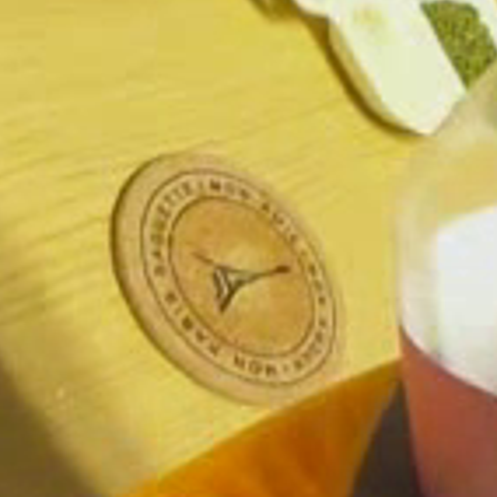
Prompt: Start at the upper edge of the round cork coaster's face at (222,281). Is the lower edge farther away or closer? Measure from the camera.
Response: Closer.

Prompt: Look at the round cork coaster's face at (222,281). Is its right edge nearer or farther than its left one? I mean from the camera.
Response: Farther.

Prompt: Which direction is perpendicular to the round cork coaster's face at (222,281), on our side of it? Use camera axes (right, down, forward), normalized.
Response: (0.54, -0.39, -0.75)

